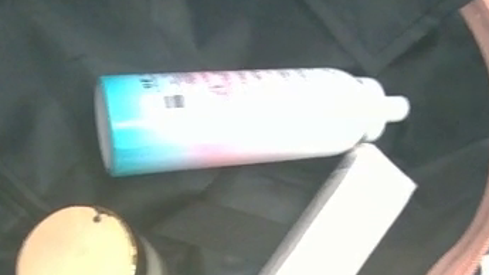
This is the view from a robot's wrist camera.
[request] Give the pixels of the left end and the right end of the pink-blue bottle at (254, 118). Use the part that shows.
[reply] (97, 130) and (408, 108)
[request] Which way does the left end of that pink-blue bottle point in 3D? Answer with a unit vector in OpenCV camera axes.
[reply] [-0.96, 0.08, -0.28]
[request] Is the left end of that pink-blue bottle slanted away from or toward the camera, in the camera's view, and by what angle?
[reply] 18° toward the camera
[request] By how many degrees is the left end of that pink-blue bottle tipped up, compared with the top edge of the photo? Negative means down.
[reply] -4
